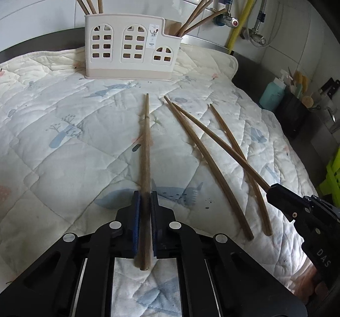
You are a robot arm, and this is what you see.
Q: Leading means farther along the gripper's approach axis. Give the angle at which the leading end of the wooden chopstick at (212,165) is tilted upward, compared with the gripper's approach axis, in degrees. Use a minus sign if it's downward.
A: 39
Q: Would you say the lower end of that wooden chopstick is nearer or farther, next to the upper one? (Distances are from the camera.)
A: Nearer.
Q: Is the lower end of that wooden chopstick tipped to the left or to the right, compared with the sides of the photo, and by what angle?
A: Right by 31°.
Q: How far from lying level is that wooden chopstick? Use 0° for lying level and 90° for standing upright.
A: 0°.
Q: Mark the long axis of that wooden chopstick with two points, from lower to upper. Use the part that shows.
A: (251,240) and (163,96)
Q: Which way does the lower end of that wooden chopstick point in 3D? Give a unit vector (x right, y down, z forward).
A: (0.40, 0.78, -0.48)
